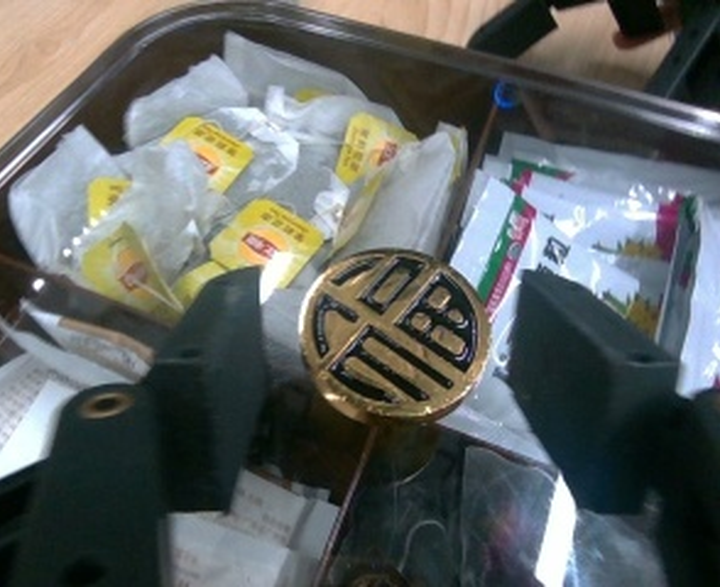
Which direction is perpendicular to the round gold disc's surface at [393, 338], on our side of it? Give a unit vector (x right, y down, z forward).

(0.03, -0.51, -0.86)

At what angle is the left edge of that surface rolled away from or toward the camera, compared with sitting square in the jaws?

0°.

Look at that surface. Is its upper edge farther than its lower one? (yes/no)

Yes.

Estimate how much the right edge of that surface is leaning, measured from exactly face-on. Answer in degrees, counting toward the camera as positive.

-6

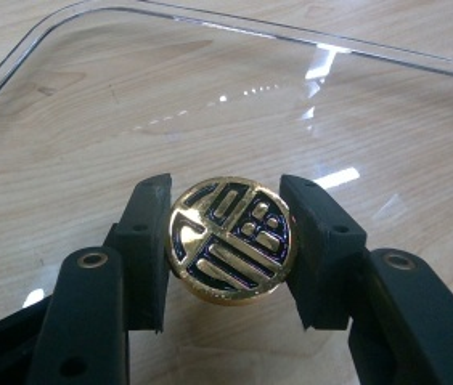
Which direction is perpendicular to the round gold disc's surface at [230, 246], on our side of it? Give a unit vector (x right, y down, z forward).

(0.08, -0.37, -0.92)

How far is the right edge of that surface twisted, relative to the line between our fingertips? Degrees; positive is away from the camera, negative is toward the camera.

-1

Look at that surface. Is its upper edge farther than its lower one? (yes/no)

Yes.

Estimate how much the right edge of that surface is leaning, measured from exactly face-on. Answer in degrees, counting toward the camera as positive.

-5

